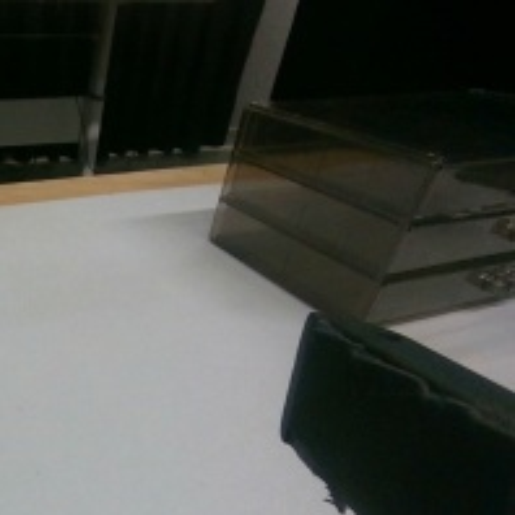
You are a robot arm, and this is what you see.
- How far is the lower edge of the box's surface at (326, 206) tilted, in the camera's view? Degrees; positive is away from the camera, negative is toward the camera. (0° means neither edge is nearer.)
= 4
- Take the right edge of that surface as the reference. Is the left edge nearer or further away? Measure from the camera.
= further away
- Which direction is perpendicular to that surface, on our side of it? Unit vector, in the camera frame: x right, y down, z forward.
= (-0.70, 0.10, -0.71)
